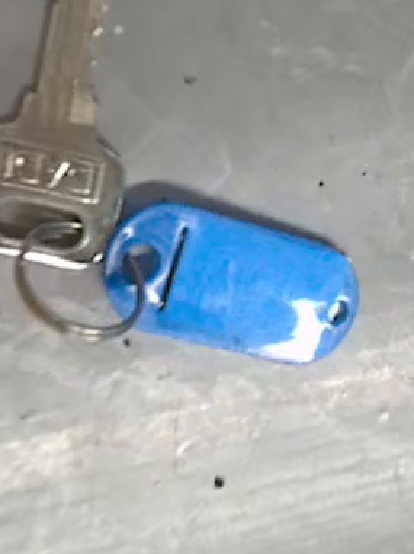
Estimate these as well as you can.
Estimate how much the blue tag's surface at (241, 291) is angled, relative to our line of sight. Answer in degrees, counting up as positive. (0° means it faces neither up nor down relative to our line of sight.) -18
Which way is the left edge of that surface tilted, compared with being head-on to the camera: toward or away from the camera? toward
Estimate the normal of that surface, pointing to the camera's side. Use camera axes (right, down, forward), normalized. (0.25, 0.28, -0.93)
